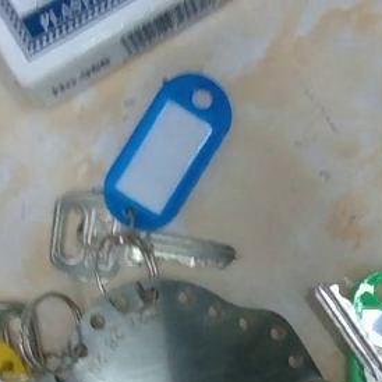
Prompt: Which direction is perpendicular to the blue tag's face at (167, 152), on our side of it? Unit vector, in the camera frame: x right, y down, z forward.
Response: x=-0.02, y=-0.16, z=-0.99

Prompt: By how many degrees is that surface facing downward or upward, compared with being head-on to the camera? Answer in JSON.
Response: {"direction": "up", "degrees": 12}

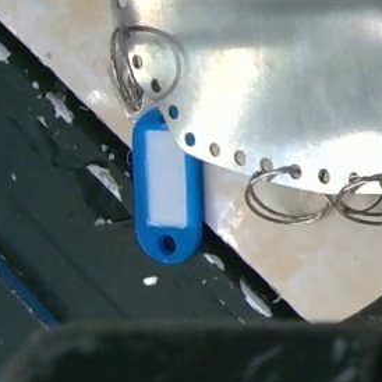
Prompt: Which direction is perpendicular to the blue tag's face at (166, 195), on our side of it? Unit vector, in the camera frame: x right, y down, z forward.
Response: x=-0.60, y=0.18, z=-0.78

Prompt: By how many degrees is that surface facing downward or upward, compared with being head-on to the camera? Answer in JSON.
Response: {"direction": "down", "degrees": 14}

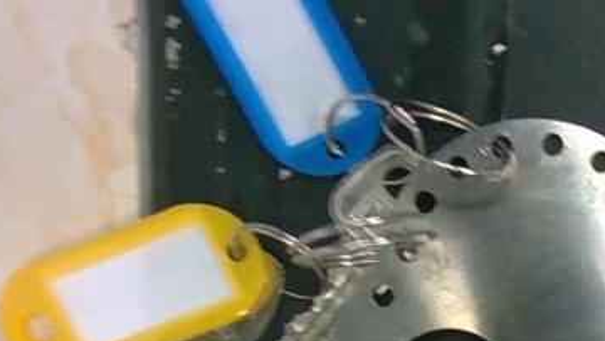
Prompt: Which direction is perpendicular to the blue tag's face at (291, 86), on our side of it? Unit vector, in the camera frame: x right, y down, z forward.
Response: x=-0.25, y=-0.12, z=-0.96

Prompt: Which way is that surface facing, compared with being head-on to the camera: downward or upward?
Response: Up

